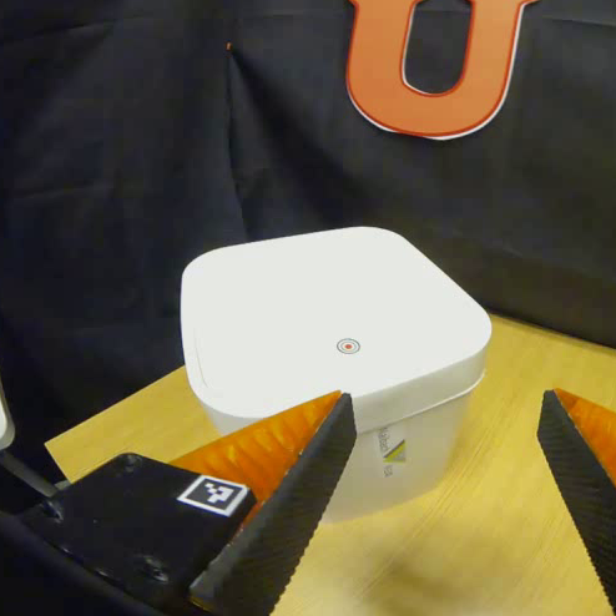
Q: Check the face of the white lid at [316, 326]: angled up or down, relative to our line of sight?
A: Up.
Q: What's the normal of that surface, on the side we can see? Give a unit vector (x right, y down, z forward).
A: (-0.12, -0.77, -0.63)
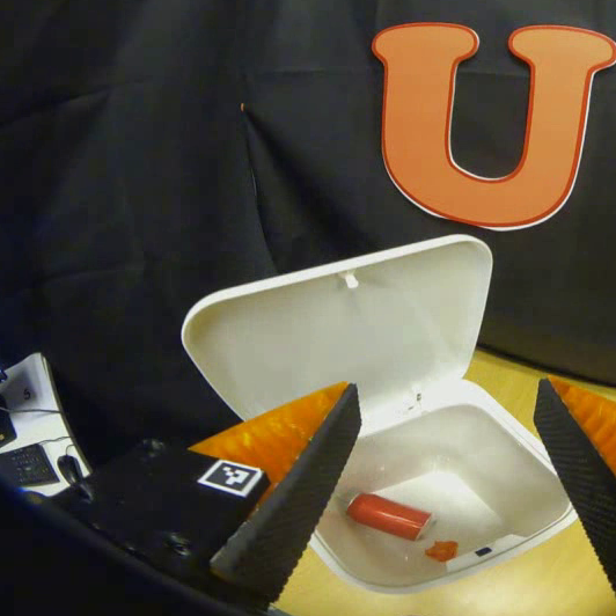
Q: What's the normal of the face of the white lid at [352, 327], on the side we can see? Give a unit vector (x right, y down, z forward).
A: (0.28, 0.65, -0.71)
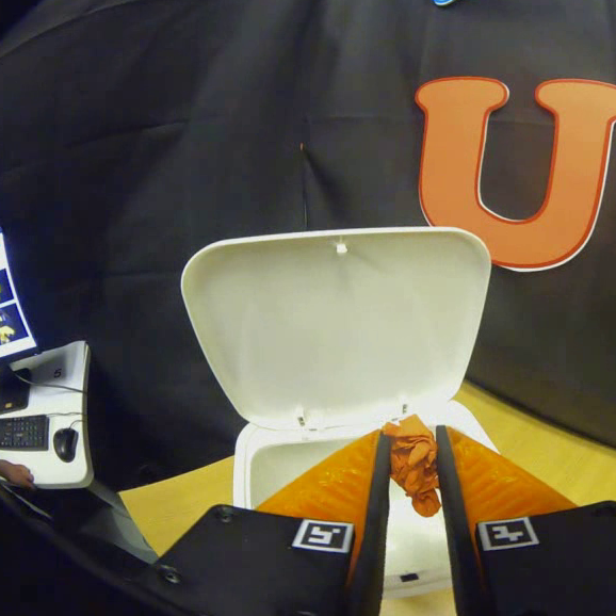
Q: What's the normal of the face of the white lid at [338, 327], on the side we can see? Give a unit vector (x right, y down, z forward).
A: (0.05, 0.60, -0.80)
